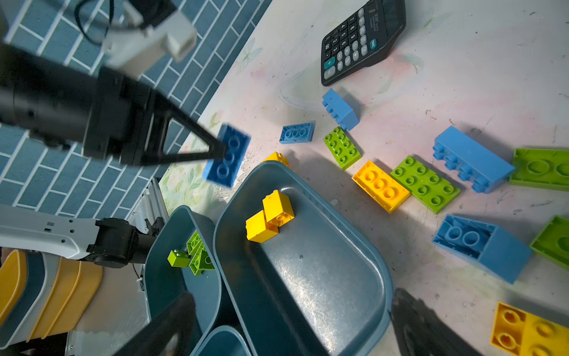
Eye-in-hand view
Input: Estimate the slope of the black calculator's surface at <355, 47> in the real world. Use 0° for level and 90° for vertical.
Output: 8 degrees
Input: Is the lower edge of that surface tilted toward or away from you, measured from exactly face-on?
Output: toward
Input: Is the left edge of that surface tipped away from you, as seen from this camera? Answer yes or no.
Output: yes
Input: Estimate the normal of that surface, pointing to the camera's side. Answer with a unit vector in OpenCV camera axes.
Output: x=-0.68, y=-0.32, z=-0.66
